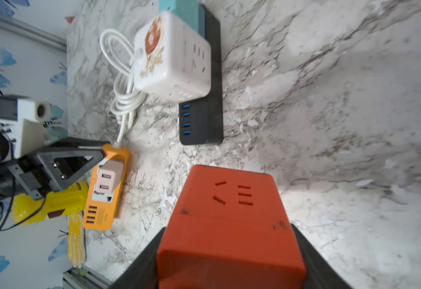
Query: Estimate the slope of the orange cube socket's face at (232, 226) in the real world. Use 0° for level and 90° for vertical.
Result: 71°
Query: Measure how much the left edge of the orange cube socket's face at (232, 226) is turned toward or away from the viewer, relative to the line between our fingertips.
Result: toward the viewer by 6°
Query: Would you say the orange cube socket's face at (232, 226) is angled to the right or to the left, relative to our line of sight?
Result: to the right
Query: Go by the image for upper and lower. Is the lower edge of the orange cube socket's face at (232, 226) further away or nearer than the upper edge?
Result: nearer
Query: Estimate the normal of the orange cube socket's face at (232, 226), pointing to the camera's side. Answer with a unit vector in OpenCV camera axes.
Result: (0.08, -0.89, -0.46)
